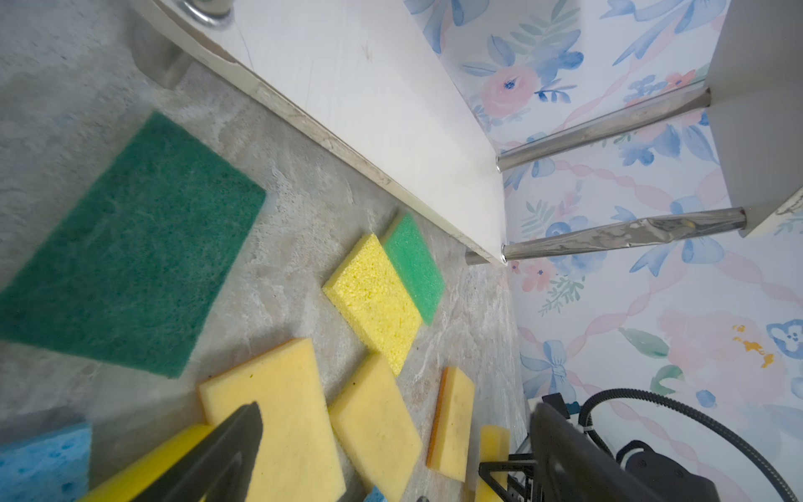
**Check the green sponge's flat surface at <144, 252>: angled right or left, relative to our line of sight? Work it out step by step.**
Normal (right, down, forward): x=0.81, y=-0.14, z=-0.57
Result: right

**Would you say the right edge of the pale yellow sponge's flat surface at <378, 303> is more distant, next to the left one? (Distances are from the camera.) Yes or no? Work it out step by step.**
Normal (right, down, forward): x=0.80, y=-0.13, z=-0.58
Result: yes

